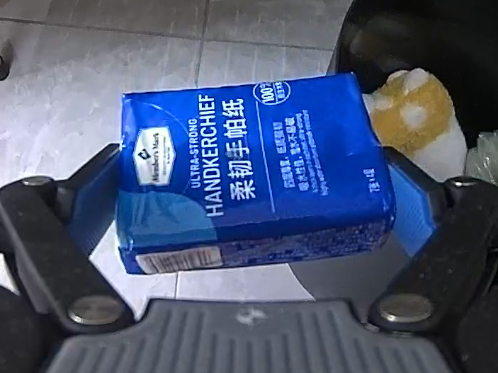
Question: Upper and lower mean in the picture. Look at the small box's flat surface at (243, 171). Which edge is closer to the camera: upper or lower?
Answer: Lower.

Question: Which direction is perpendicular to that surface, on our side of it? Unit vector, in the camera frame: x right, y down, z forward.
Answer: [-0.04, -0.52, -0.85]

